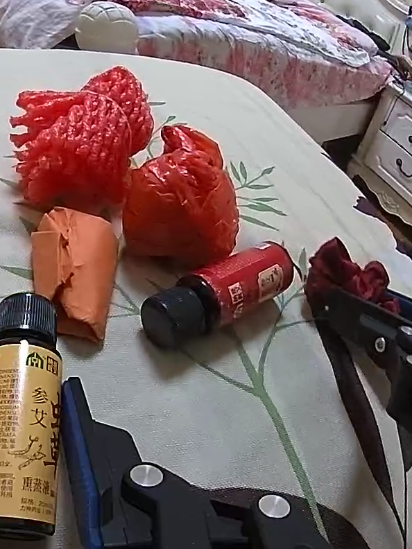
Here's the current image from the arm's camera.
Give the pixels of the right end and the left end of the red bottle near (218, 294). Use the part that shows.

(288, 254) and (145, 332)

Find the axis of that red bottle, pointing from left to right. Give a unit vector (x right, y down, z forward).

(0.73, -0.35, 0.59)

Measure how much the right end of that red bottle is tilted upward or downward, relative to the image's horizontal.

Up by 28 degrees.

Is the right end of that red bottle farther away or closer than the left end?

Farther away.

